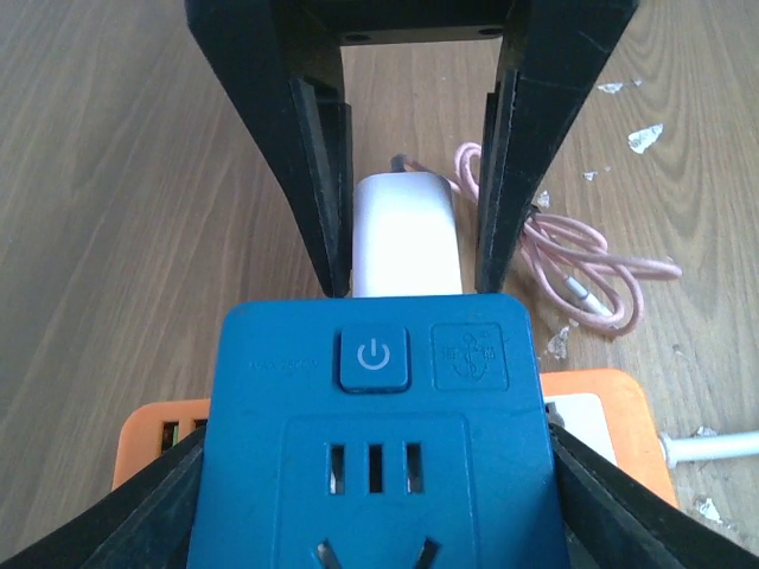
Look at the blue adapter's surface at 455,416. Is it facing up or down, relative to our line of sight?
Up.

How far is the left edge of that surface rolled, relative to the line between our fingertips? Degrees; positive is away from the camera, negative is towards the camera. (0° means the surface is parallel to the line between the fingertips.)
3

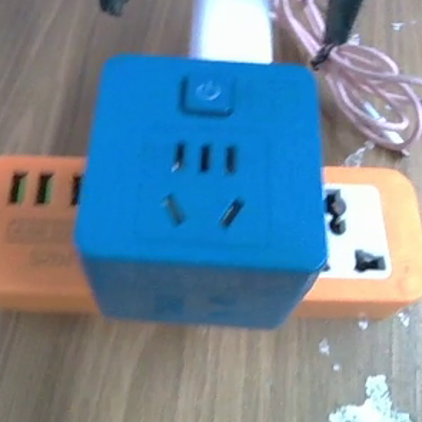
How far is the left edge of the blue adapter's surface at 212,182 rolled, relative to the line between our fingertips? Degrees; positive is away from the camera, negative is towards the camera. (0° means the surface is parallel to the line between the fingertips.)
-2

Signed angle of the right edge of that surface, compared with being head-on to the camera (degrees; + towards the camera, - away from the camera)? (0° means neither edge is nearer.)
-4

